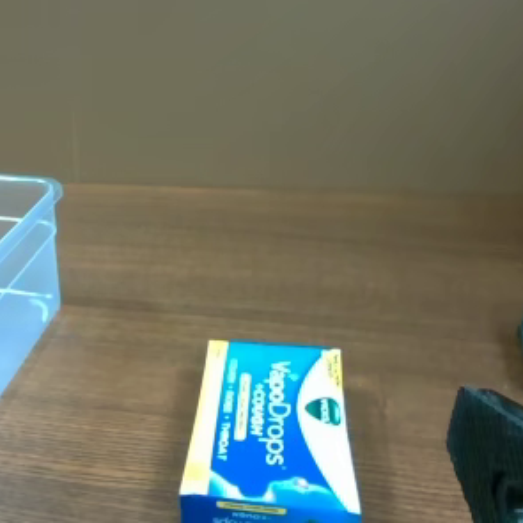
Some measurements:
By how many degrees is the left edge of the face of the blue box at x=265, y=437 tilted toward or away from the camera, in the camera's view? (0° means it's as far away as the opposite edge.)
2 deg toward the camera

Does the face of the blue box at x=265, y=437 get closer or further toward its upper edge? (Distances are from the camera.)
Further

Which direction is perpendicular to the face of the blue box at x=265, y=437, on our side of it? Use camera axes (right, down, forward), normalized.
[0.01, -0.85, -0.53]

